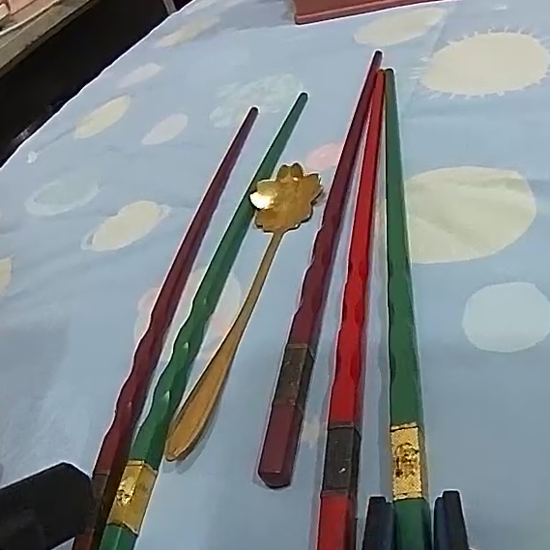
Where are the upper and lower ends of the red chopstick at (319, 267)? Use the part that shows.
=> (378, 51) and (271, 487)
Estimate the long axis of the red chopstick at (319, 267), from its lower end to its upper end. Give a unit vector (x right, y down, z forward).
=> x=0.21, y=-0.69, z=0.69
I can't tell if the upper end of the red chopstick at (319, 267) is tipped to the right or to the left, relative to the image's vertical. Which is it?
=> to the right
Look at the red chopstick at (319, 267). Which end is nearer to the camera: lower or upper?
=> the lower end
